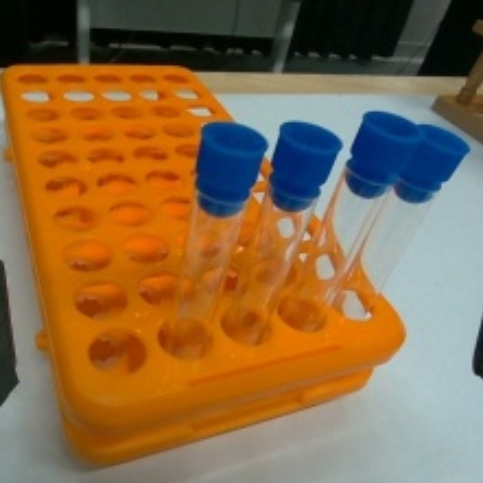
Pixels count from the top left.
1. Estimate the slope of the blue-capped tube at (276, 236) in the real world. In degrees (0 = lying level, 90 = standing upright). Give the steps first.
Ends: upper (316, 125); lower (238, 341)
Axis, lower to upper (right, down, forward): [0.22, -0.74, -0.63]
Up: [0.21, -0.75, -0.62]
Result: 89 degrees.
